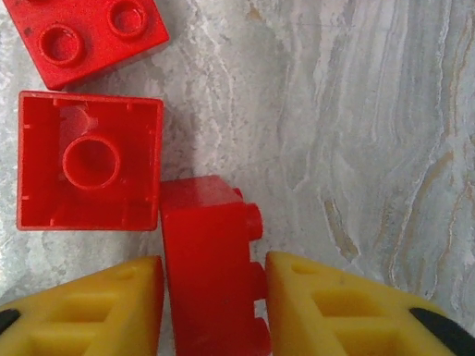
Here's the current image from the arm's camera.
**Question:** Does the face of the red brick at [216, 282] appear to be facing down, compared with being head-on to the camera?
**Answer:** yes

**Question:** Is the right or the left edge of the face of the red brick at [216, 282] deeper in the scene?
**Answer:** the right edge

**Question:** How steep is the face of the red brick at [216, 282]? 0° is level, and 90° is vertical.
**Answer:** 3 degrees

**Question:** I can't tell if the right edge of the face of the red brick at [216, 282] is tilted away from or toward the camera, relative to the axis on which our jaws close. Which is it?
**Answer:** away from the camera

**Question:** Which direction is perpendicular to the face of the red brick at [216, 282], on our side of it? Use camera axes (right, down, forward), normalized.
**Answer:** x=0.21, y=0.20, z=-0.96

